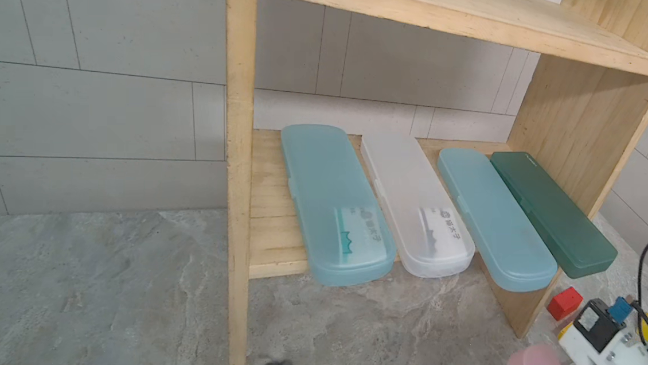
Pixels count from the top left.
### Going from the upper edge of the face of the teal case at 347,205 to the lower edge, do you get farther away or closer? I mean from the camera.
closer

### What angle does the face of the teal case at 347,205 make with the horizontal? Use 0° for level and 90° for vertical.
3 degrees

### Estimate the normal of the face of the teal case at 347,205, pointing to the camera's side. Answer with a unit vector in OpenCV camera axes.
(0.05, -0.79, -0.62)

